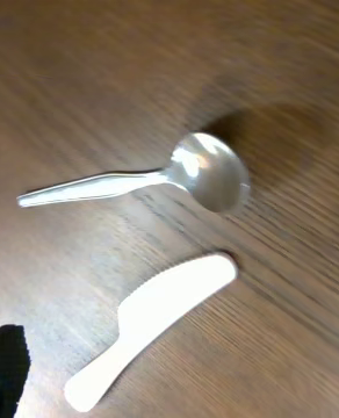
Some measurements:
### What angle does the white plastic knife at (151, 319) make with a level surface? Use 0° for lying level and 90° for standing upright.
1°

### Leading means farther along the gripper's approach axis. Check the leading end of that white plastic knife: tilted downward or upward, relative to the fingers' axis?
downward

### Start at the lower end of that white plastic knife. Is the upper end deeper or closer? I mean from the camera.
closer

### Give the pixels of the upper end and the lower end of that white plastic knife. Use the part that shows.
(221, 247) and (70, 403)

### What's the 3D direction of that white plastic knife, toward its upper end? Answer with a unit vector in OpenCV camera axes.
[0.46, -0.62, -0.64]

